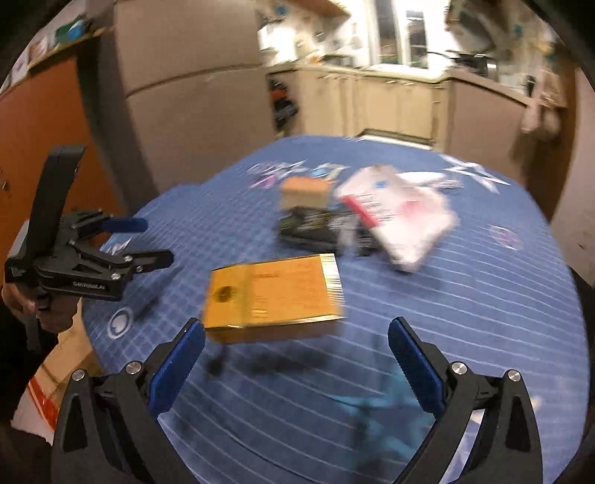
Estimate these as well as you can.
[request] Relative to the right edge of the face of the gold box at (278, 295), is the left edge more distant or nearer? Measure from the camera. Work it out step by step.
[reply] Normal (right, down, forward): (-0.12, -0.75, -0.66)
Result: More distant.
